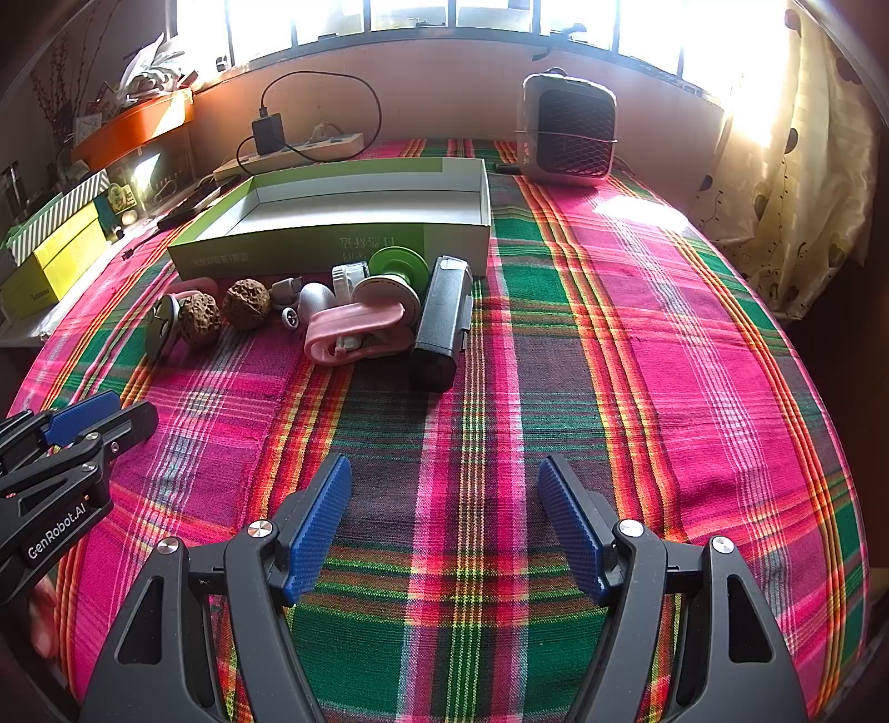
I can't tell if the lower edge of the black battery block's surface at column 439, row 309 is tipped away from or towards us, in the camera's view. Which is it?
towards

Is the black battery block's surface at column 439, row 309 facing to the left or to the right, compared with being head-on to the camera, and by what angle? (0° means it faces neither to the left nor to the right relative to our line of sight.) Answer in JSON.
{"direction": "right", "degrees": 7}

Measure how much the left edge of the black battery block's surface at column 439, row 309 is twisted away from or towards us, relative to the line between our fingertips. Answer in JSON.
{"direction": "towards", "degrees": 5}

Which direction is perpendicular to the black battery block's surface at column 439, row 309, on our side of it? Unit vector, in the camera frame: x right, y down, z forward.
x=0.09, y=-0.62, z=-0.78

